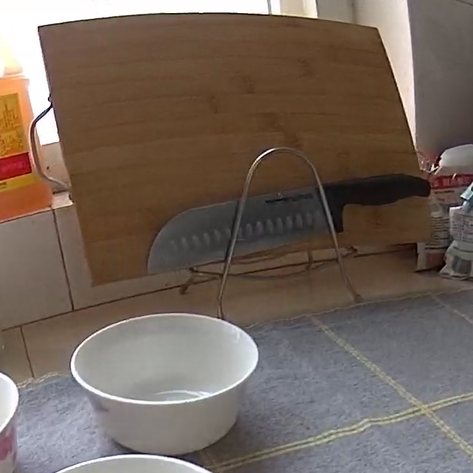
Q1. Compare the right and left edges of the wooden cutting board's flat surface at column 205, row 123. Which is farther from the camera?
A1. The right edge.

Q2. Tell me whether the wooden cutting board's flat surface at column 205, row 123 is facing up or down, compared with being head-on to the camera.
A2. Up.

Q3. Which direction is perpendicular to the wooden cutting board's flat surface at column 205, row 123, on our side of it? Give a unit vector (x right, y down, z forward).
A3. x=0.36, y=-0.16, z=-0.92

